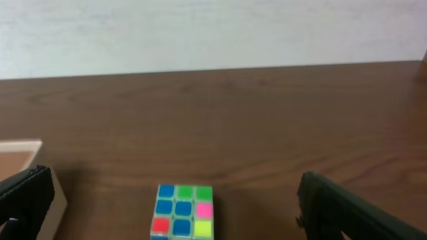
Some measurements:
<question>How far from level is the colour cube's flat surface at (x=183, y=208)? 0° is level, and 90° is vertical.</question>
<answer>0°.</answer>
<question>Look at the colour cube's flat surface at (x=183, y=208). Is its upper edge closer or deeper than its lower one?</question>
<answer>Deeper.</answer>
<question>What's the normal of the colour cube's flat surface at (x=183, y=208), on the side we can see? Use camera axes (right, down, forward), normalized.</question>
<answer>(0.02, -0.80, -0.61)</answer>
